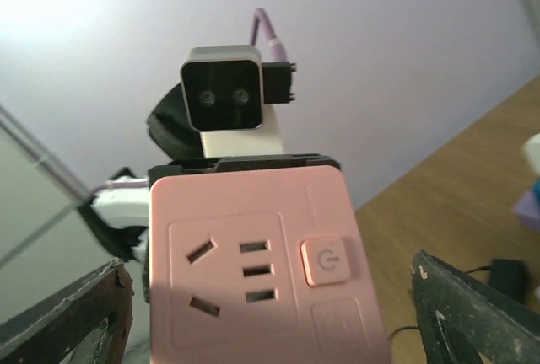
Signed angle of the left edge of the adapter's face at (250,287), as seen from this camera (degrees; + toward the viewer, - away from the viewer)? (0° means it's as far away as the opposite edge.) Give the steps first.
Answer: Normal (right, down, forward): (0.16, -0.38, -0.91)
Result: 6
